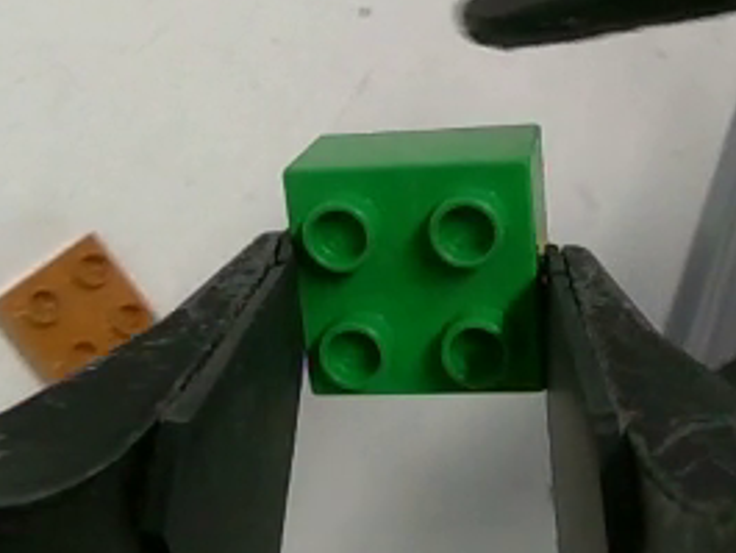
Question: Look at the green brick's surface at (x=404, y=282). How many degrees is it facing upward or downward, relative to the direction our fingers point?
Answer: 43° up

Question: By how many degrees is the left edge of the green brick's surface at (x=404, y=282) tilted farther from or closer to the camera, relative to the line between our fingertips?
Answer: 1° farther

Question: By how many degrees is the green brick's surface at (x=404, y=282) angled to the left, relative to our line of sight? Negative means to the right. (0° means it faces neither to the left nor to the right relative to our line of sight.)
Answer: 5

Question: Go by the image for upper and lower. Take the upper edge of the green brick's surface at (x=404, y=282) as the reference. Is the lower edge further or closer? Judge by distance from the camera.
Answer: further

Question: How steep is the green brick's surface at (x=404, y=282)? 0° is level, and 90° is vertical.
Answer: 49°

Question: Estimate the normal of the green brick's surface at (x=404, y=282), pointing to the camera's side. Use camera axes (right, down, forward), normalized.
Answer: (-0.11, 0.25, -0.96)

